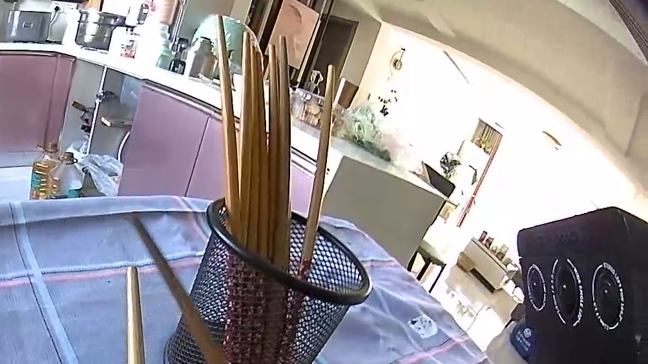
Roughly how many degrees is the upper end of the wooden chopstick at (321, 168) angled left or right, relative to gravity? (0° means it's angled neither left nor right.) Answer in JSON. {"direction": "left", "degrees": 16}
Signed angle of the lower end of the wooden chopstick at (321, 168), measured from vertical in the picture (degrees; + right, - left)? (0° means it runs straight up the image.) -8
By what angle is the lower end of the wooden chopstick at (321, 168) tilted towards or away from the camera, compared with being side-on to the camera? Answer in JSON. {"direction": "towards", "degrees": 29}
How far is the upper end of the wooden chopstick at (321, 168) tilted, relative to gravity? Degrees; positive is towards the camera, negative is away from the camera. -36
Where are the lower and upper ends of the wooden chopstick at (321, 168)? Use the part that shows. (302, 273) and (331, 64)
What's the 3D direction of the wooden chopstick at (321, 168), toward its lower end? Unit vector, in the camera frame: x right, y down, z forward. (-0.17, 0.89, -0.42)
